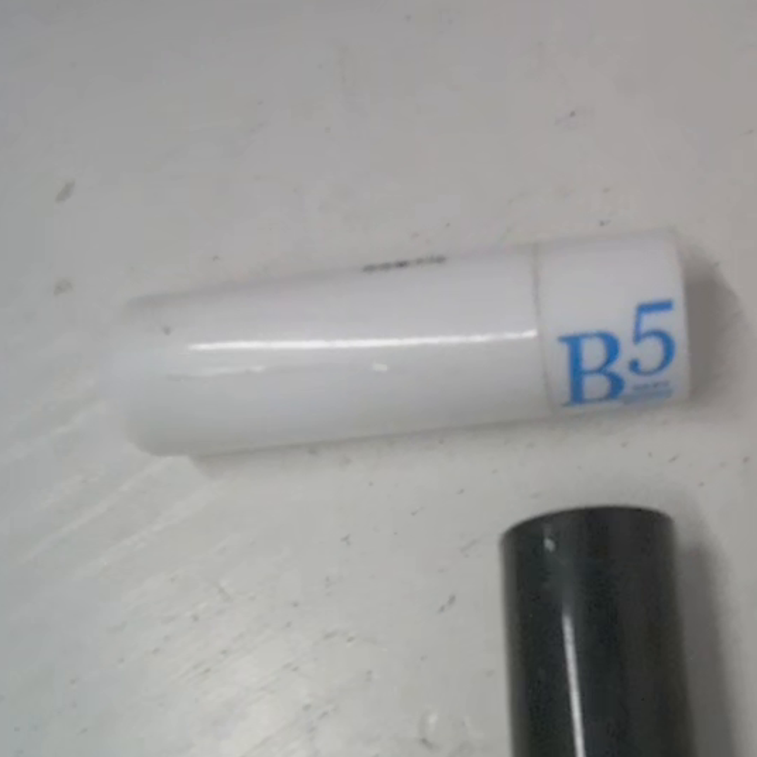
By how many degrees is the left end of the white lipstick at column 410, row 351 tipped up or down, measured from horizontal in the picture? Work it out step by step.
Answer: Ends: left column 111, row 392; right column 692, row 312
Result: Down by 8°
